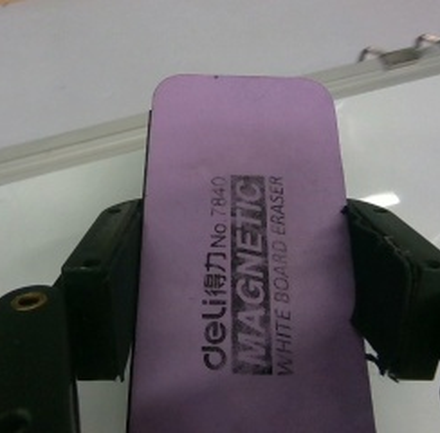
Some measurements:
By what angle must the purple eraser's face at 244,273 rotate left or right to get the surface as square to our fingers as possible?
Turn it 2 deg left

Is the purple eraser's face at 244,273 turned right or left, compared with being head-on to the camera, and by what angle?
7 deg right

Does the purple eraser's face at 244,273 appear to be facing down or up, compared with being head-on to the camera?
Up

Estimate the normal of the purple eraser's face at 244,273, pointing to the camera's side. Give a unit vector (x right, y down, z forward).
(0.07, -0.39, -0.92)

